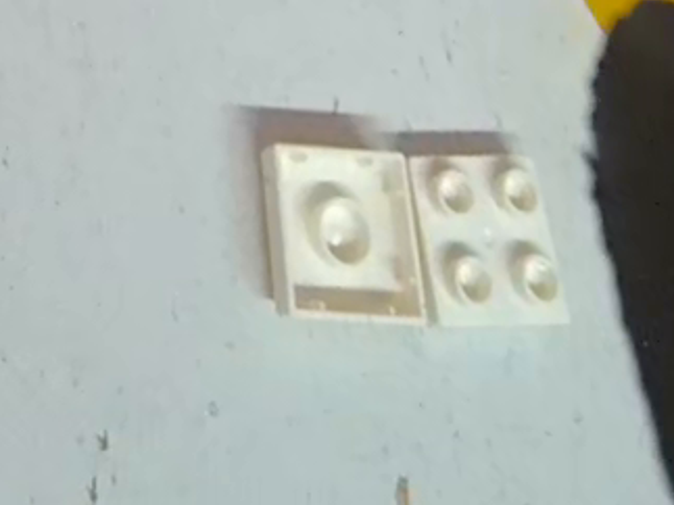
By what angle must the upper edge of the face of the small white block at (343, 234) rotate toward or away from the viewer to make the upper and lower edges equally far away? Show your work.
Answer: Normal (right, down, forward): x=0.38, y=-0.05, z=-0.93
Result: Turn it 3 degrees toward the viewer
